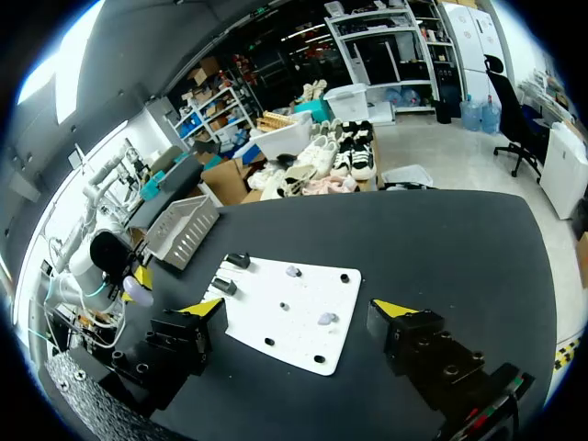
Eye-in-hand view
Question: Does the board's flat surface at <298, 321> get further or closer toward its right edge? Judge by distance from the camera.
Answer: Closer.

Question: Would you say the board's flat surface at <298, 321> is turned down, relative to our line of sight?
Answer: No.

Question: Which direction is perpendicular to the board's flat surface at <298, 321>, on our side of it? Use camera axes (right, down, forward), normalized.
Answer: [-0.40, -0.66, -0.63]

